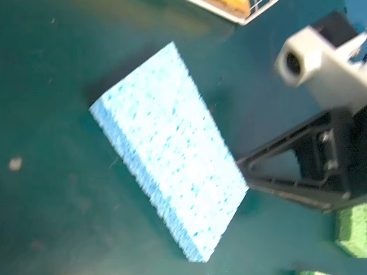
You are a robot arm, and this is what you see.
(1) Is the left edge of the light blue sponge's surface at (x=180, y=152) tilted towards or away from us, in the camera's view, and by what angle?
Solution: 45° towards us
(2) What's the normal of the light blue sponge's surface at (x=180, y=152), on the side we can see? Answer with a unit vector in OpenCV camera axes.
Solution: (0.69, -0.25, -0.68)
